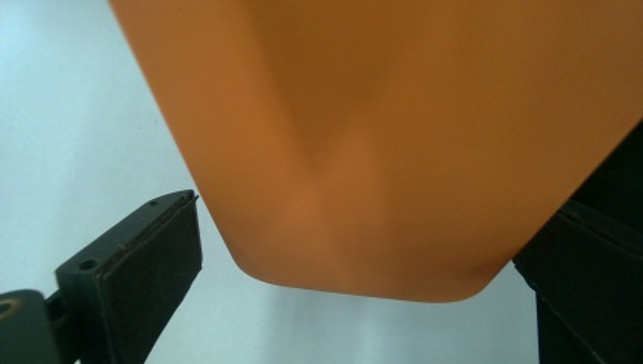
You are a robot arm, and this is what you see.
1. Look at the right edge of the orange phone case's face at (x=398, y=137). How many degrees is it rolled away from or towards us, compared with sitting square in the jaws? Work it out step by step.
Normal (right, down, forward): x=-0.12, y=0.75, z=-0.65
Line between the fingertips: x=1.00, y=0.00, z=0.00
Result: 7° towards
